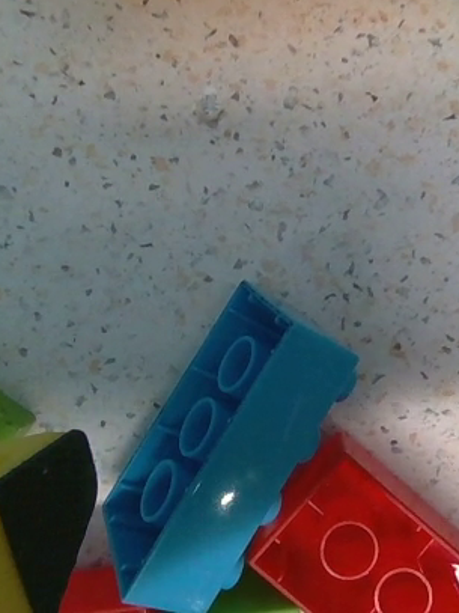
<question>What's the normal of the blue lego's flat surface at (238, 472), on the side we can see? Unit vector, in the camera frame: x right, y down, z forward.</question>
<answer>[0.16, 0.25, -0.96]</answer>
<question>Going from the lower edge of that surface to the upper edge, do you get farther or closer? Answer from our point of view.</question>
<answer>Closer.</answer>
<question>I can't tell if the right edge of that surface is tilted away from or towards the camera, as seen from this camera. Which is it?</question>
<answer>Away.</answer>
